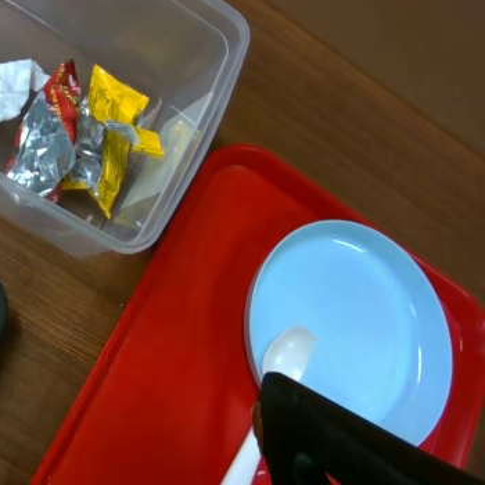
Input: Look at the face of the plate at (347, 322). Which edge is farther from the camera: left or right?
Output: the right edge
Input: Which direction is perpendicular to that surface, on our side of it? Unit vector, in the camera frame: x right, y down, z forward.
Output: [0.57, -0.18, -0.80]
